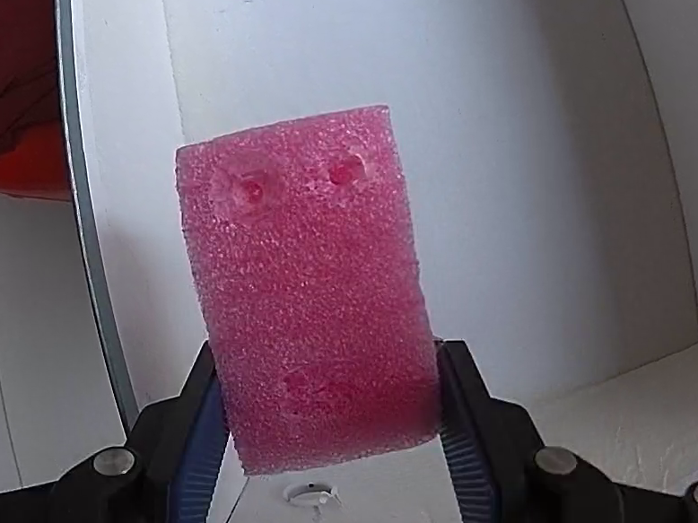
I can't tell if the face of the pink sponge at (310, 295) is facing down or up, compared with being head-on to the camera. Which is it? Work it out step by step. Normal (right, down, forward): x=0.08, y=0.12, z=-0.99
Result: Down.
